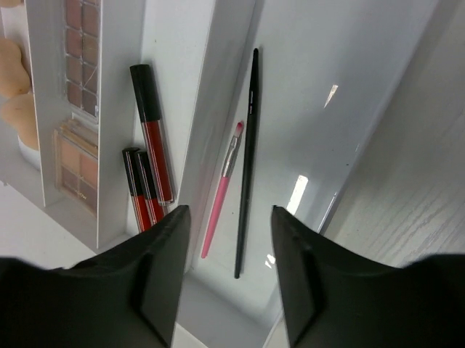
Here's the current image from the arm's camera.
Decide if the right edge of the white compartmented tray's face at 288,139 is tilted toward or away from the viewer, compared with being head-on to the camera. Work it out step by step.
Normal (right, down, forward): x=-0.48, y=0.33, z=-0.81
Result: toward
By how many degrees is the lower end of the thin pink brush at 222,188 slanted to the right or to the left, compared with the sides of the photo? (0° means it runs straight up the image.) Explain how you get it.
Ends: lower 203,258; upper 241,120
Result: left by 15°
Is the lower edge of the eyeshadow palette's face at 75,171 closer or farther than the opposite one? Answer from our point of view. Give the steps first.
Normal (right, down, forward): x=-0.48, y=0.31, z=-0.82
Result: farther
